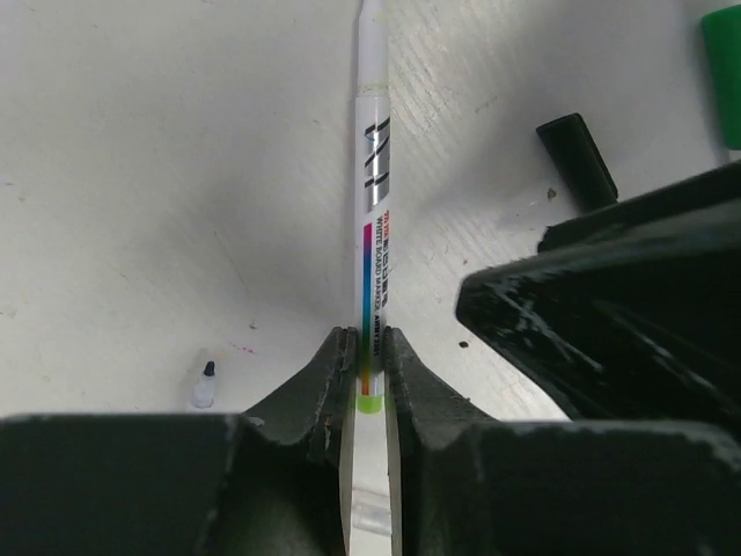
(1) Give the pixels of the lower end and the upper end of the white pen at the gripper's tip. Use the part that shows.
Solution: x=371, y=412 and x=374, y=0
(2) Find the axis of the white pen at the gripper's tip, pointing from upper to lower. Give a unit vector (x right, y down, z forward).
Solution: x=-0.01, y=0.96, z=0.28
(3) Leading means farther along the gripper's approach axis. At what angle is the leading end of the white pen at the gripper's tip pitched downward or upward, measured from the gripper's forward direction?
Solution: 57 deg up
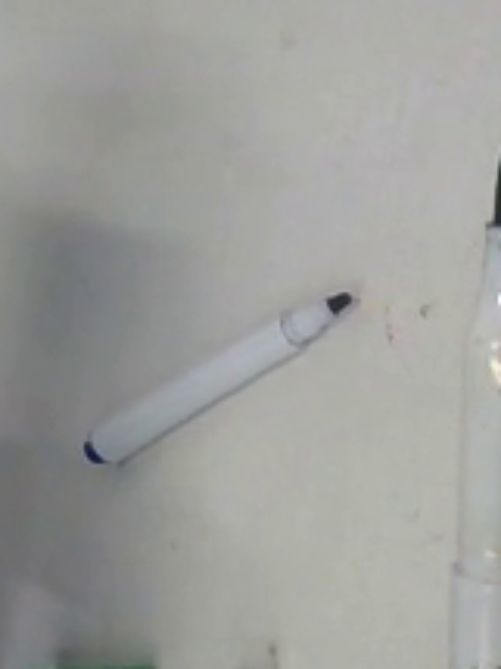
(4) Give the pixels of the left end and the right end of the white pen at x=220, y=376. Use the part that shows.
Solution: x=87, y=457 and x=353, y=296
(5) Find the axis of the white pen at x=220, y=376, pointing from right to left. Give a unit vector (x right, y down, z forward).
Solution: x=-0.71, y=0.44, z=0.55
